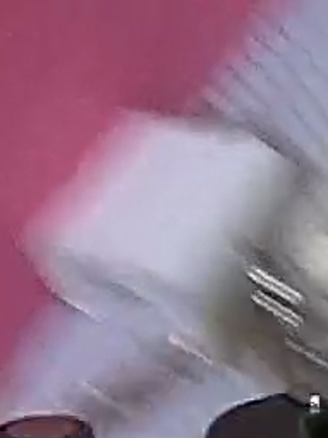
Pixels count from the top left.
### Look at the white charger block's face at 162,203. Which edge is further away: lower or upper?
the upper edge

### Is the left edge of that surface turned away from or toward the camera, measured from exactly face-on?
away from the camera

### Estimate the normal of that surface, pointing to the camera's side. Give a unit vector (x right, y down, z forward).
[-0.33, -0.62, -0.71]

